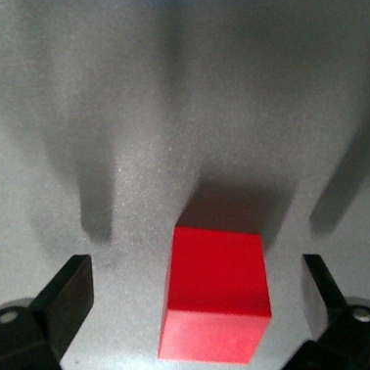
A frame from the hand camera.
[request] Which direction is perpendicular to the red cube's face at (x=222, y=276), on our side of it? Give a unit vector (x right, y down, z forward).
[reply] x=0.12, y=-0.71, z=-0.70
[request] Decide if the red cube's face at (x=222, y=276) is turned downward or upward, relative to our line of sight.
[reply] up
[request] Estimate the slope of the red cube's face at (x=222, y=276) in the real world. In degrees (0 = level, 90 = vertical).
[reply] 89°
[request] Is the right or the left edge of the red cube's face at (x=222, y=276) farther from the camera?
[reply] right
